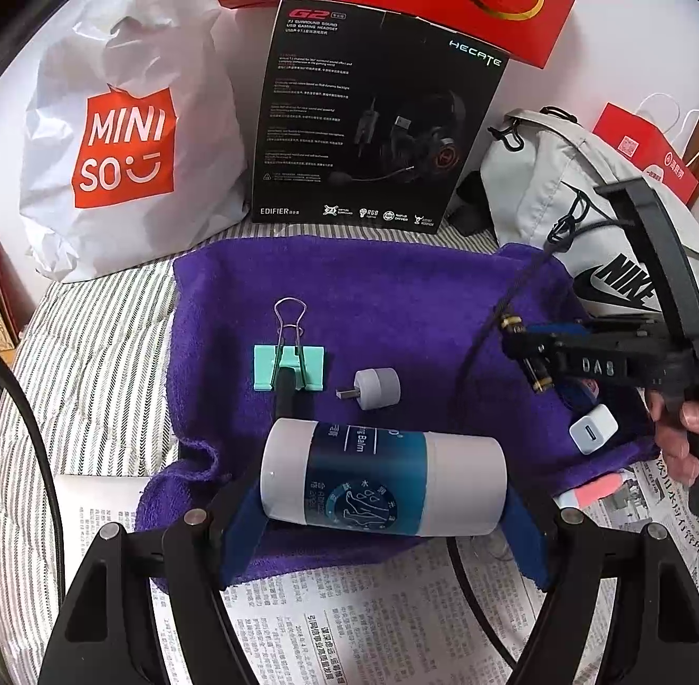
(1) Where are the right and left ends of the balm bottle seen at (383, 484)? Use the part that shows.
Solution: (507, 491) and (260, 466)
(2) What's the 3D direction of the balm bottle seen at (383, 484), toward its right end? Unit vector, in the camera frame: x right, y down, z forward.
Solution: (0.99, 0.12, -0.08)
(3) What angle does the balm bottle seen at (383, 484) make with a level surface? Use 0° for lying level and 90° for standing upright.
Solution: 7°
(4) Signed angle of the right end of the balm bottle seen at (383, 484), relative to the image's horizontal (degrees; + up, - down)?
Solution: -6
